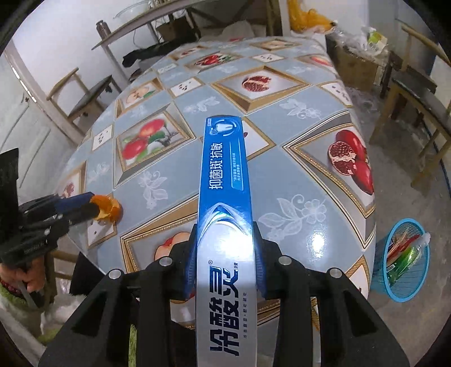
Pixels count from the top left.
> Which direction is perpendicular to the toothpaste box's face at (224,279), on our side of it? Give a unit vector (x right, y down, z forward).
[-0.02, -0.61, -0.79]
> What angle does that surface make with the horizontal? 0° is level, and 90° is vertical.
13 degrees
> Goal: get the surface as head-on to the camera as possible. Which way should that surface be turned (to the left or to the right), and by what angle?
Turn it 2 degrees right
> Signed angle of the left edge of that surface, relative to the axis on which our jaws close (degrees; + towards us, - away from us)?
-2
